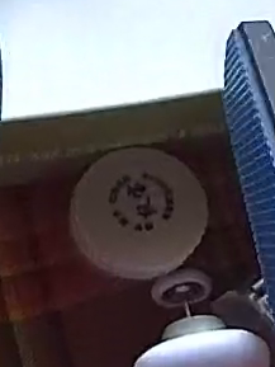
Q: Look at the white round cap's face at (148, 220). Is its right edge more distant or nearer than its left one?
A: More distant
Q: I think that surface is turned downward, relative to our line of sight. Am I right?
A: No
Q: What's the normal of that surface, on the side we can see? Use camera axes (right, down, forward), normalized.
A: x=0.16, y=-0.34, z=-0.93
